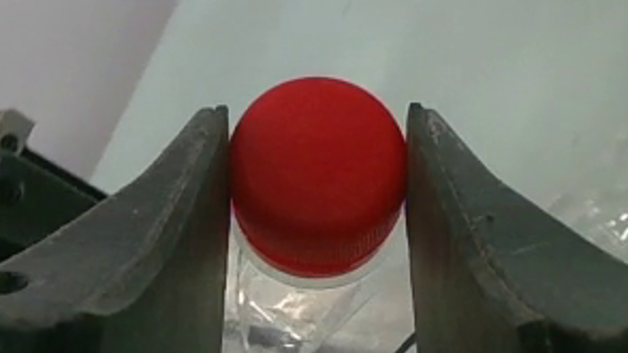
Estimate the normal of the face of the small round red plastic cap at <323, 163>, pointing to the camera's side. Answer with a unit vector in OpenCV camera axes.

x=0.01, y=-0.25, z=-0.97

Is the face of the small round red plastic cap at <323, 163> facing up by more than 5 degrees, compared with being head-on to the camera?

yes

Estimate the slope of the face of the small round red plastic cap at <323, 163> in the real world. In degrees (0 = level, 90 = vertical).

44 degrees

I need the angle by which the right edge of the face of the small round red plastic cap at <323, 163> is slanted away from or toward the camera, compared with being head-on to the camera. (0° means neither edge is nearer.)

away by 2 degrees

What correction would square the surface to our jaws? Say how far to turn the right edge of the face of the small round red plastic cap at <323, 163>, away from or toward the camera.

turn it toward the camera by 2 degrees

